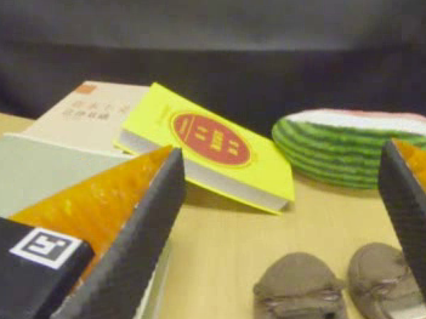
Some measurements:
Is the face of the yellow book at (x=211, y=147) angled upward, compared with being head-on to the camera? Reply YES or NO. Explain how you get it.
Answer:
Normal (right, down, forward): [0.49, -0.67, -0.56]
Result: YES
